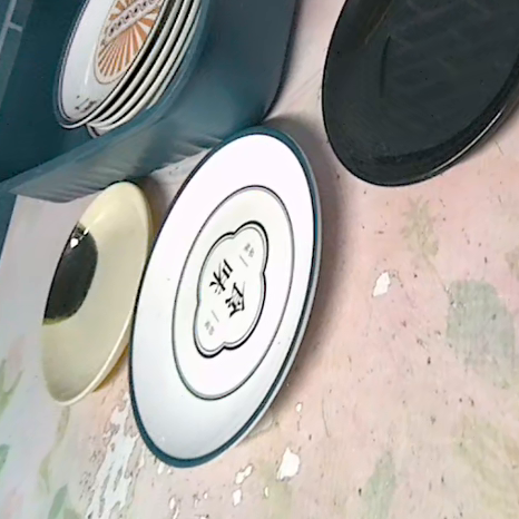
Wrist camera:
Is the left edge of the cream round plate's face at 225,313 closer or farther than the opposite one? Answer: farther
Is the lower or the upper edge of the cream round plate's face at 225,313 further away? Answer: the upper edge
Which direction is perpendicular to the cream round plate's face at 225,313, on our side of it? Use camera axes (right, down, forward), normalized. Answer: [-0.78, -0.26, -0.56]
